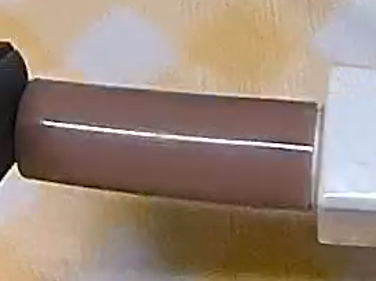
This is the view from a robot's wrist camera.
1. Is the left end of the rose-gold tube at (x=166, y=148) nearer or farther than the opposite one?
Farther.
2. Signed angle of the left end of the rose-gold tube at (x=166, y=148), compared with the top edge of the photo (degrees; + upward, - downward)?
7
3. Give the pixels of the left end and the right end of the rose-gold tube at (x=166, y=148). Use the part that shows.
(x=15, y=126) and (x=317, y=164)
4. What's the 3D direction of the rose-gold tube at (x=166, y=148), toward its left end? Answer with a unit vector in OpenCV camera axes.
(-0.98, -0.11, 0.18)
